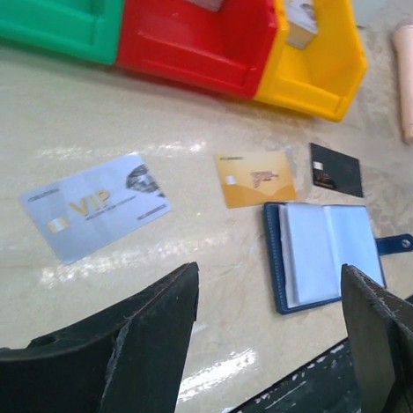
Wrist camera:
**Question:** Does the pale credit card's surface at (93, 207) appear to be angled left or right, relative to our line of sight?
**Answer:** right

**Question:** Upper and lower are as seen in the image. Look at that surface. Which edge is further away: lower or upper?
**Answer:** upper

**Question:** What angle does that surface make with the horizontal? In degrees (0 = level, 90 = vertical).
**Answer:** 0 deg

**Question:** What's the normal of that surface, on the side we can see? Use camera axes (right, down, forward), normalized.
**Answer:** (0.41, -0.28, -0.87)

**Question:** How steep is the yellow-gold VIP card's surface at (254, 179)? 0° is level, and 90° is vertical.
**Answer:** 0 deg

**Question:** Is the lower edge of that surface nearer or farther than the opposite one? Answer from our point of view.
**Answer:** nearer

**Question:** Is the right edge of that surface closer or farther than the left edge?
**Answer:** farther

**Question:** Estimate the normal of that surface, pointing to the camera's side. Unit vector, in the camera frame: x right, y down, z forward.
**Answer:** (0.41, -0.28, -0.87)

